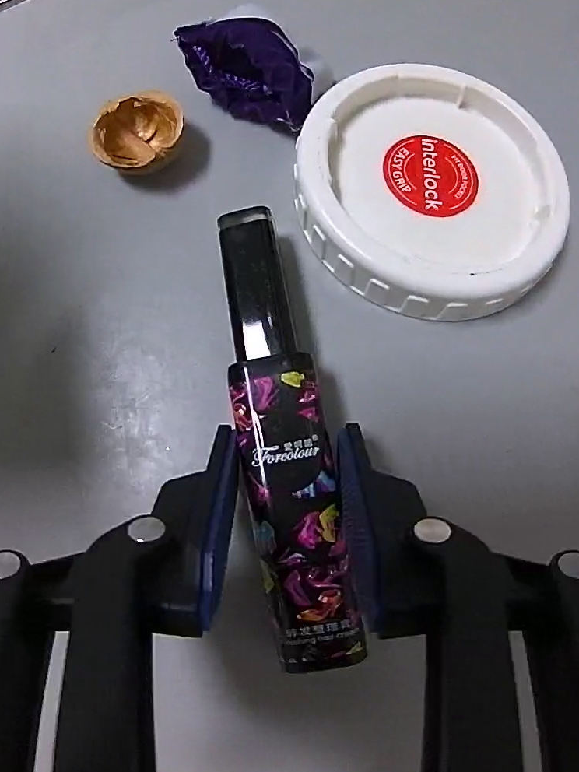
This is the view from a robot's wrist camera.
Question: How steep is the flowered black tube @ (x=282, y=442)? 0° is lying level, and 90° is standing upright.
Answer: 3°

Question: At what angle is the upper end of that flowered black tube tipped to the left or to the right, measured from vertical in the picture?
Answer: 10° to the left

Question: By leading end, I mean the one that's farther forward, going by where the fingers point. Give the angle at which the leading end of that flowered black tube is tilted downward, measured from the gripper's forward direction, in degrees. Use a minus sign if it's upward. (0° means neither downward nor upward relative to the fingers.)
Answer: -54

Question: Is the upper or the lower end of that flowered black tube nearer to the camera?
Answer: The lower end

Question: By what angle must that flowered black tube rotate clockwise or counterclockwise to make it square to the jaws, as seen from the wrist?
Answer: Turn it 12° clockwise

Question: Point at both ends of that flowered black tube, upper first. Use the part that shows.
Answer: (x=244, y=209) and (x=323, y=671)

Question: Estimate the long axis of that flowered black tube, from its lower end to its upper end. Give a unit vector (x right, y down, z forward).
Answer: x=-0.17, y=-0.96, z=0.22

